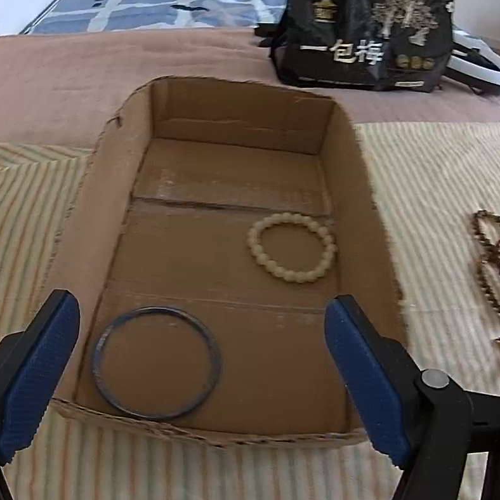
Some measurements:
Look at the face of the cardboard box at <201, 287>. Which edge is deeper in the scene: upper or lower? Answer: Upper
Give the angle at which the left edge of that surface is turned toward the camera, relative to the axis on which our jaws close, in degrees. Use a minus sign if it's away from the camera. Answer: 1
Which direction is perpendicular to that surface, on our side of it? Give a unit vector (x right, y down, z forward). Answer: [0.13, -0.60, -0.79]
